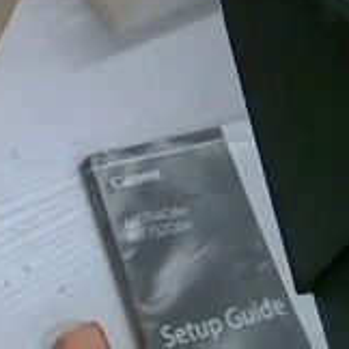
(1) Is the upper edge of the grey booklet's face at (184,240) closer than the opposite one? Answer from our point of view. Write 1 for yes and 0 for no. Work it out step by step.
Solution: Normal (right, down, forward): x=0.35, y=-0.39, z=-0.85
Result: 0
